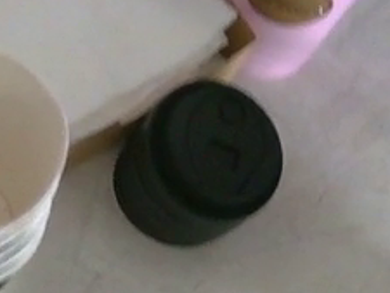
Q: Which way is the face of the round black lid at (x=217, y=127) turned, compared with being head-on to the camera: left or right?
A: Right.
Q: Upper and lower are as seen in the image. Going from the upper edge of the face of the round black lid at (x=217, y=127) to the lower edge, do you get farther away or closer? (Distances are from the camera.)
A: Closer.
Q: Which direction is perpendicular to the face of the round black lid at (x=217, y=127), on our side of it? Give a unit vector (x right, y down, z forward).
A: [0.39, -0.35, -0.85]
